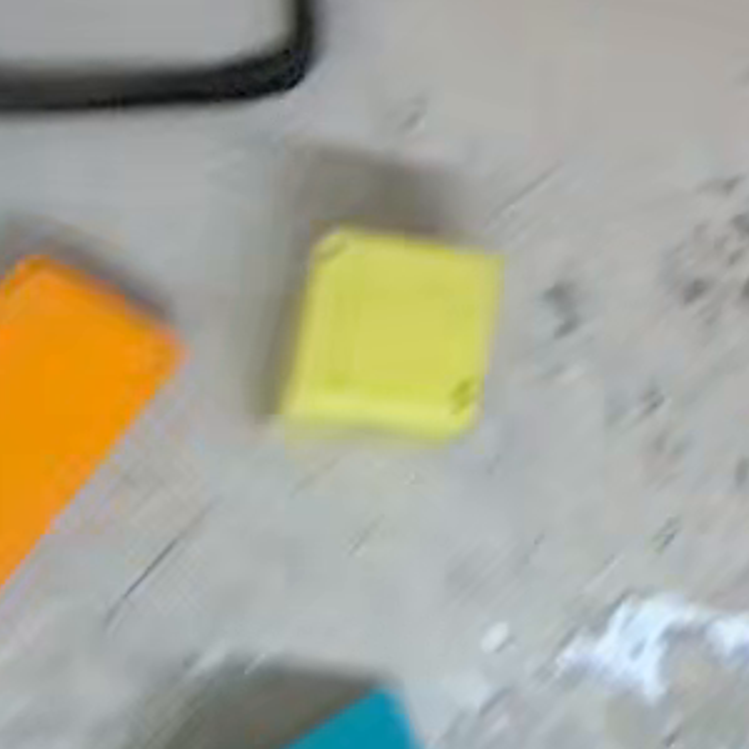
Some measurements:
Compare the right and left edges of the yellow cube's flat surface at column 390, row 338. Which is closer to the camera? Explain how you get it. Normal (right, down, forward): (0.15, -0.17, -0.97)
Result: The left edge.
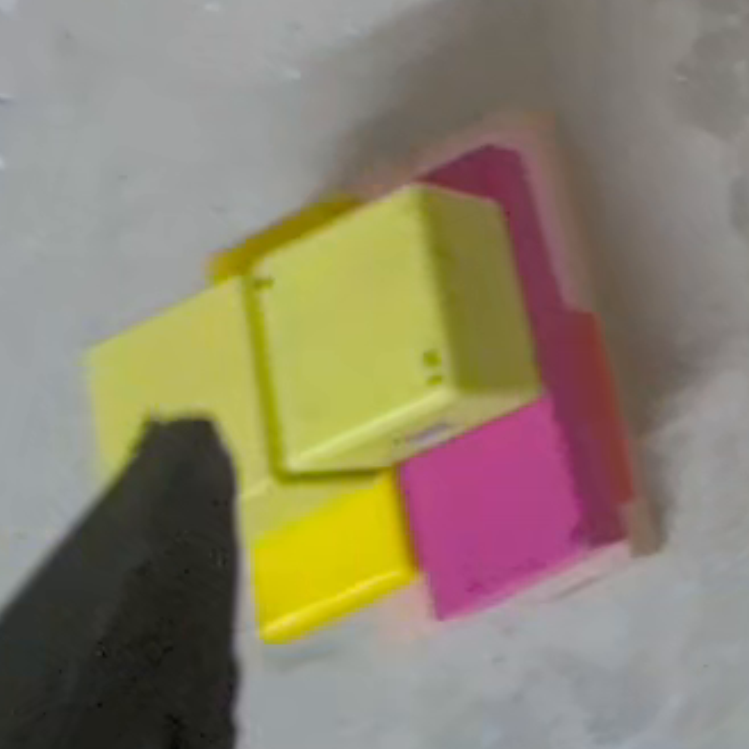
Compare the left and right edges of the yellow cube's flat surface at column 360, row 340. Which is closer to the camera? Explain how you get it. Normal (right, down, forward): (-0.52, -0.03, -0.85)
Result: The right edge.
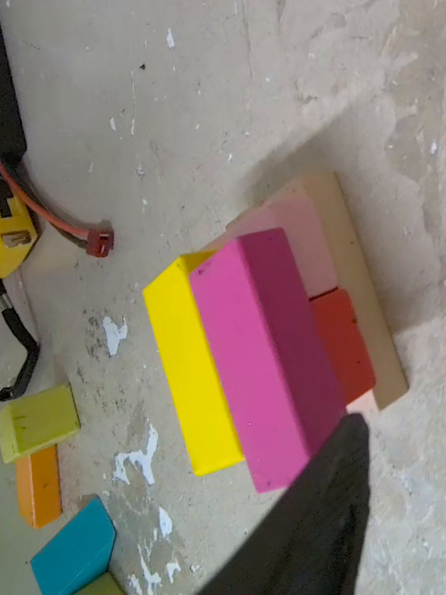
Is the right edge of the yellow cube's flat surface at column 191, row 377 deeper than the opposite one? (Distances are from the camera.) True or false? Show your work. Normal (right, down, forward): (-0.85, 0.23, -0.47)
Result: False.
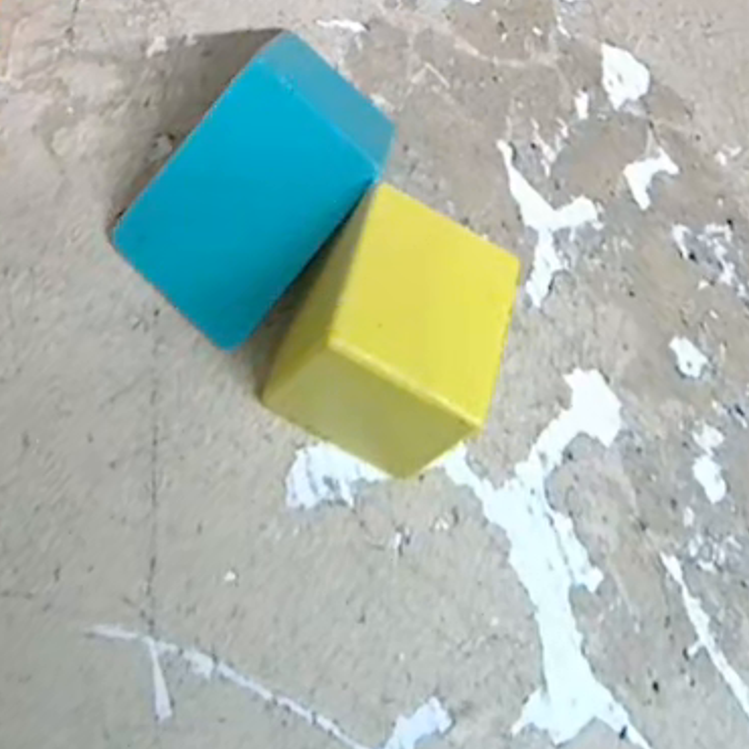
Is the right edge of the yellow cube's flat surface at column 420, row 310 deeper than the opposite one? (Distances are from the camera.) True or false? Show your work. Normal (right, down, forward): (0.40, -0.30, -0.87)
Result: True.
